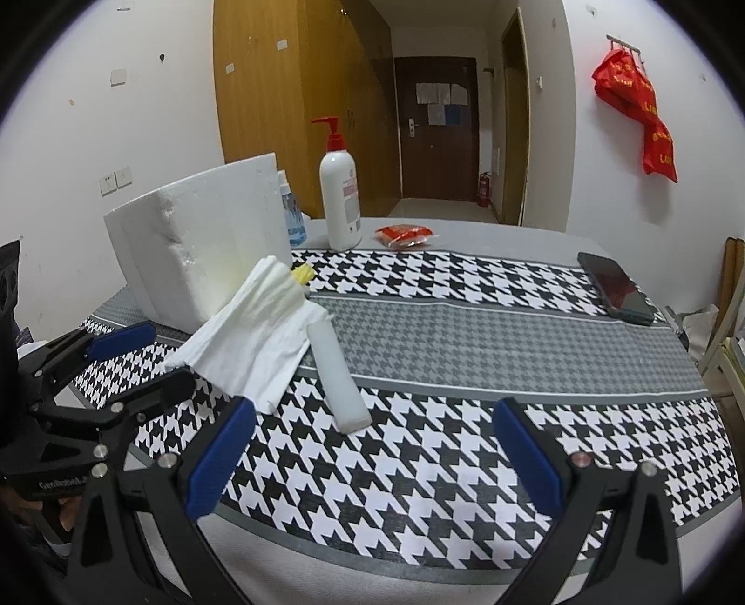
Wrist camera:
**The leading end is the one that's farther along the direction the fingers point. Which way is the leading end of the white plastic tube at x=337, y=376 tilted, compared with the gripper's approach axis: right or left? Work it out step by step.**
Ends: upper x=318, y=321; lower x=356, y=430
Axis, lower to upper (right, down, forward): (-0.33, -0.51, 0.79)
Fingers: (0.00, -0.21, 0.98)
Result: Left

